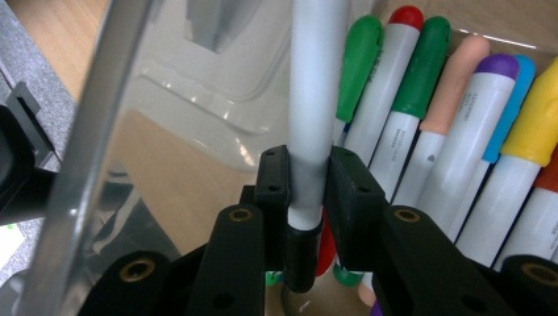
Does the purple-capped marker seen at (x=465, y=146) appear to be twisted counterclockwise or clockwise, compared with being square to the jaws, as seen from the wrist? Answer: clockwise
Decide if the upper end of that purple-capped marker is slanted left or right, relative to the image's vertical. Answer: right
